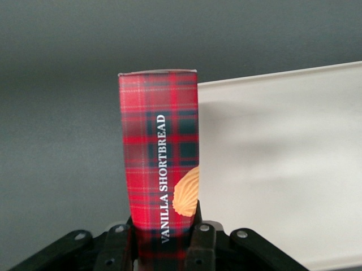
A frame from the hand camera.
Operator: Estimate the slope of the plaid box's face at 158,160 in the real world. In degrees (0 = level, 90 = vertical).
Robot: 5 degrees
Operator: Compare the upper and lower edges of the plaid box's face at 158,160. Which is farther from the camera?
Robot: the lower edge
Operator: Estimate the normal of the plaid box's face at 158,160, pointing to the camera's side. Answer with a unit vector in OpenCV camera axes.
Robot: [-0.01, 0.10, -1.00]
